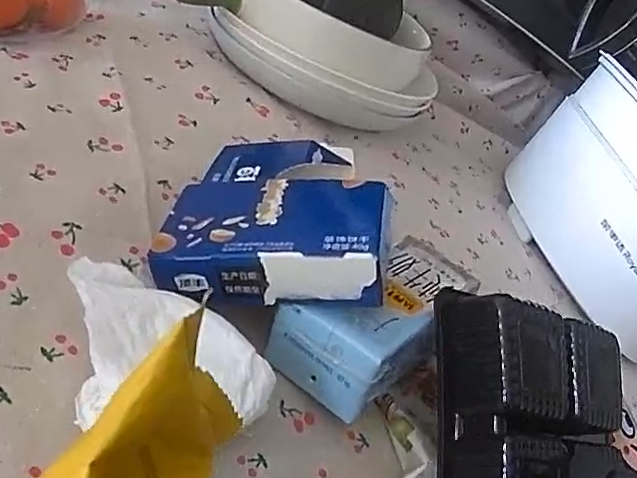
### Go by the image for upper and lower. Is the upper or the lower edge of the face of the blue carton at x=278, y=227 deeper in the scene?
upper

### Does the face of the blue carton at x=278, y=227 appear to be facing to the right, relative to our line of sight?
no

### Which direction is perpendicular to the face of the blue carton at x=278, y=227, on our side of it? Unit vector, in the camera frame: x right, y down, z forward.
x=-0.10, y=-0.84, z=-0.54

